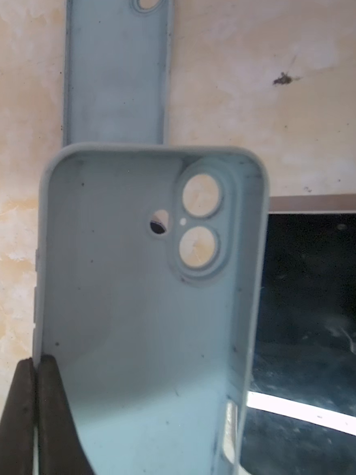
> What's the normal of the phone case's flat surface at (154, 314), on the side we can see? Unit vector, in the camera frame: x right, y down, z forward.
[0.49, 0.17, -0.85]
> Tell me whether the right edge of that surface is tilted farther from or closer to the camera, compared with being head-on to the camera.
farther
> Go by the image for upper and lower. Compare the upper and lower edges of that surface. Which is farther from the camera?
lower
